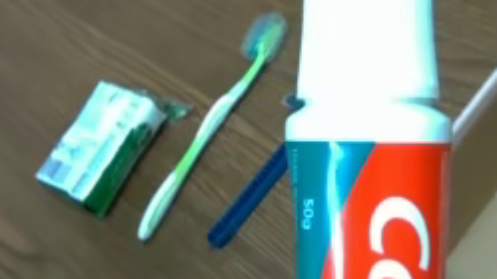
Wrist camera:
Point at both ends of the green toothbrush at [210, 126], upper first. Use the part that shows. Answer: [284, 17] and [136, 236]
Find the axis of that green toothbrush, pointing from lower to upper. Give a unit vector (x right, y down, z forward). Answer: (0.53, -0.81, 0.26)
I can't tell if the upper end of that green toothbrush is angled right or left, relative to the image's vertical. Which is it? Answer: Right
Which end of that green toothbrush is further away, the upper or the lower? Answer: Upper
